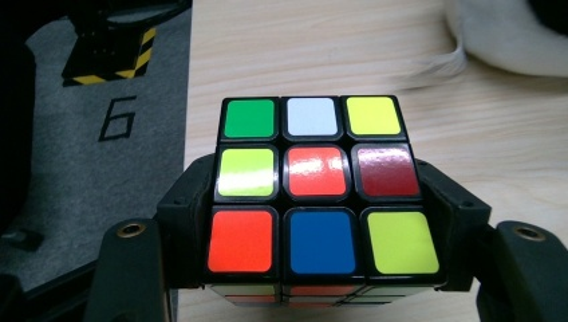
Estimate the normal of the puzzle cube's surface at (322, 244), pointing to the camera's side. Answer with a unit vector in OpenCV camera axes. (-0.04, -0.56, -0.83)
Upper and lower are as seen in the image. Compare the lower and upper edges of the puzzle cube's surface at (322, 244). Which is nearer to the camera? the lower edge
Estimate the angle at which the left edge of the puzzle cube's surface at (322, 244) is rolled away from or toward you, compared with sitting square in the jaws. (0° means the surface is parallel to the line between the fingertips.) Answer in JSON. {"direction": "away", "degrees": 2}
